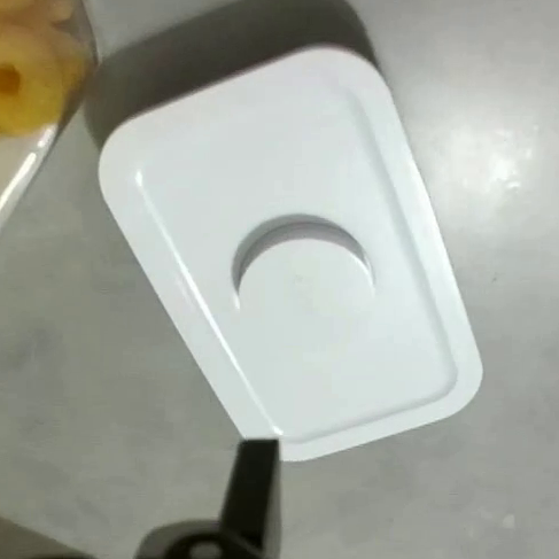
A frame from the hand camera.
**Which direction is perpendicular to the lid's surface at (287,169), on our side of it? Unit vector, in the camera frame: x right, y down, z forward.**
(-0.07, 0.47, -0.88)

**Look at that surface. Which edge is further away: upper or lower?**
Lower.

